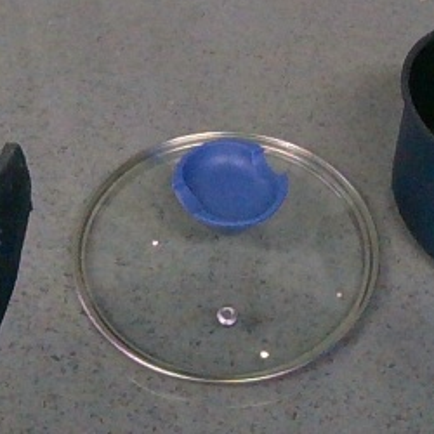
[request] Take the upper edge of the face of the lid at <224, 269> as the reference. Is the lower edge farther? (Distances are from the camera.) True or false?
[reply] false
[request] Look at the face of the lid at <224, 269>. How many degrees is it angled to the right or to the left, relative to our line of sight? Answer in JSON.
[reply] {"direction": "right", "degrees": 1}
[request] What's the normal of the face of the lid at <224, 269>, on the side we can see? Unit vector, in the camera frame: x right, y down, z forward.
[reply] (0.01, -0.68, -0.74)
